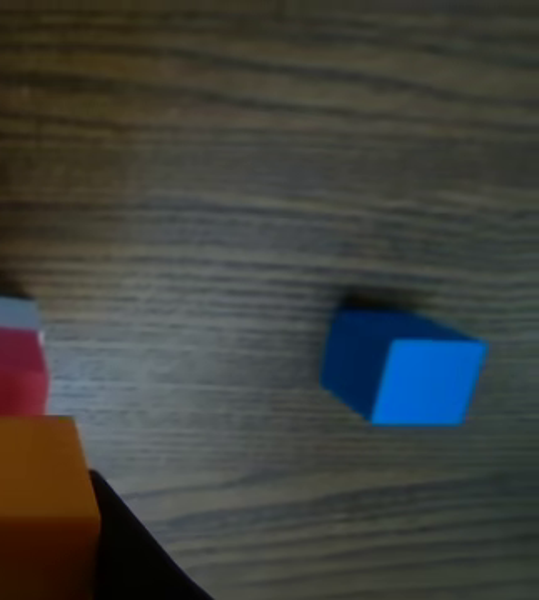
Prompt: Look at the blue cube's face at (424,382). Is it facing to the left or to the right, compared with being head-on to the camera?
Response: Right

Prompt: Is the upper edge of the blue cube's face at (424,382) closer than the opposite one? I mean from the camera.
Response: Yes

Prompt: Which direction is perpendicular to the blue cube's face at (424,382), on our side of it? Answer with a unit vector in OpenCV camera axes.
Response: x=0.45, y=0.26, z=-0.86

